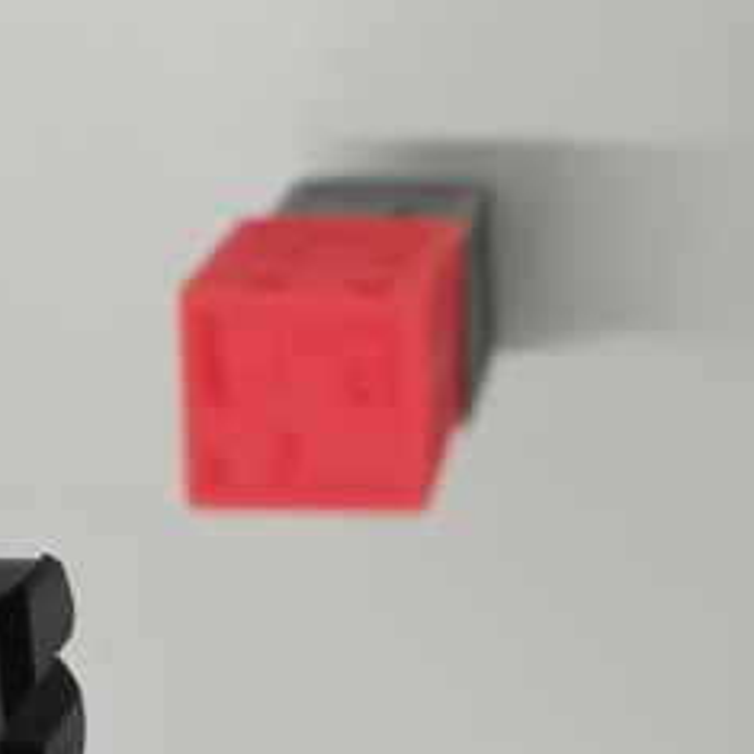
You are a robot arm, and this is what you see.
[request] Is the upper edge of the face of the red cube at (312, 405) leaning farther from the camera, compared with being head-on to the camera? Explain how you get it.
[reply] Normal (right, down, forward): [-0.18, 0.32, -0.93]
Result: No.
